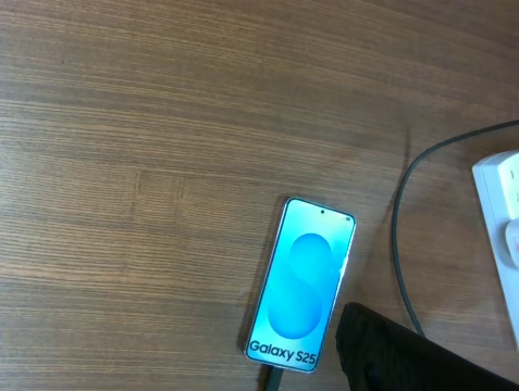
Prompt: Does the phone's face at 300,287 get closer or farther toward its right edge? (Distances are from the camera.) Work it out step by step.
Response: Normal (right, down, forward): (0.38, 0.00, -0.93)
Result: Farther

